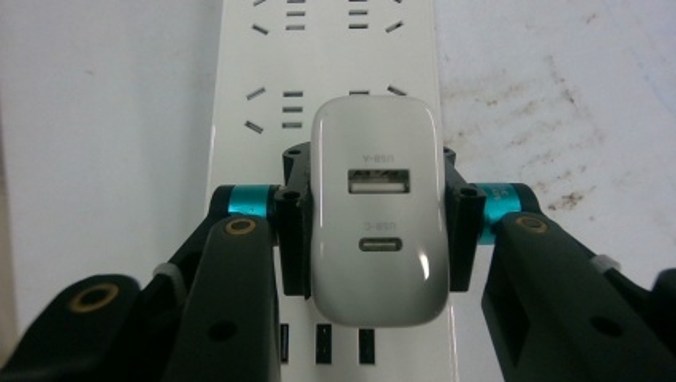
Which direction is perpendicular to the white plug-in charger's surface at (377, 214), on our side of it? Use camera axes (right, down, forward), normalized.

(-0.01, -0.17, -0.99)

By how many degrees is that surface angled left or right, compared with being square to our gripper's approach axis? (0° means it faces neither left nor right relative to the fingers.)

1 degree left

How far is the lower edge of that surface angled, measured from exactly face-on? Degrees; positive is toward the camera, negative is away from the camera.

6

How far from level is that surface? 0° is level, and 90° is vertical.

3 degrees

